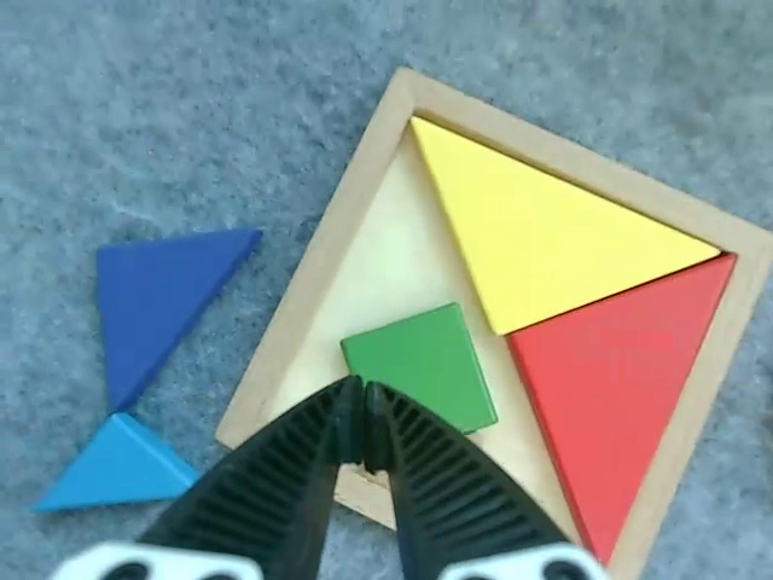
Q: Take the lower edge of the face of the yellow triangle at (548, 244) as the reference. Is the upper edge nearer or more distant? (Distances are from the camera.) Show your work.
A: Normal (right, down, forward): x=-0.01, y=-0.13, z=-0.99
Result: More distant.
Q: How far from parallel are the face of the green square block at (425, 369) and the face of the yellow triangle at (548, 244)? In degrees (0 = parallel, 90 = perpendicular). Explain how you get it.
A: Normal (right, down, forward): x=-0.06, y=-0.09, z=-0.99
Other normal: x=-0.01, y=-0.13, z=-0.99
Result: 4 degrees.
